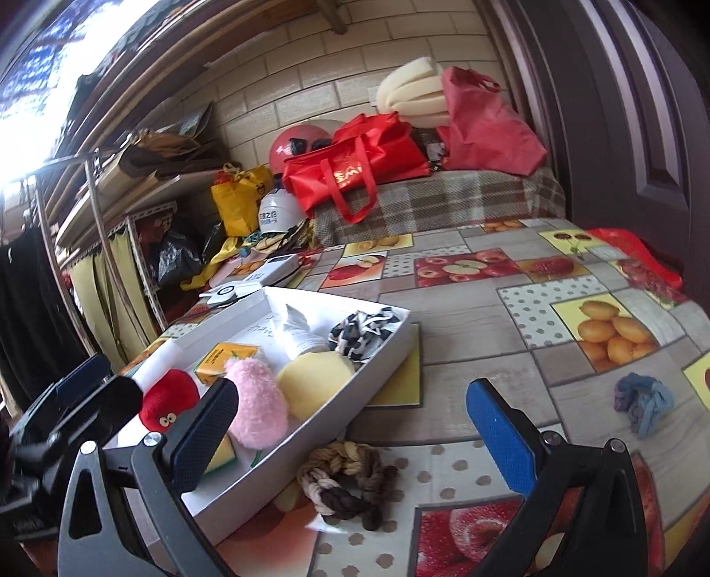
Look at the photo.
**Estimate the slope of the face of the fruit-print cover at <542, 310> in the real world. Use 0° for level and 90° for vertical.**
2 degrees.

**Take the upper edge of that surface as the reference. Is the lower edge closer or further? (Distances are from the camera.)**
Closer.

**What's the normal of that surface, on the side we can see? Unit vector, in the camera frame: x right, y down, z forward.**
x=-0.25, y=-0.88, z=-0.41

